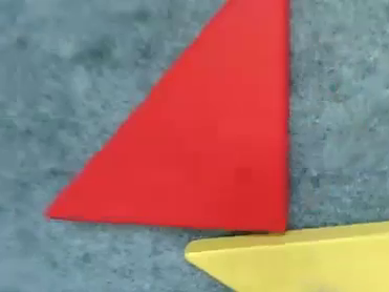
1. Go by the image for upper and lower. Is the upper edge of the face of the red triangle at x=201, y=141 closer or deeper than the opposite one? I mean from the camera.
Closer.
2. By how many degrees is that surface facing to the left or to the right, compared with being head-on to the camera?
Left by 17°.
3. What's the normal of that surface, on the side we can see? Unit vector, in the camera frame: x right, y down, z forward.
x=-0.30, y=0.26, z=-0.92
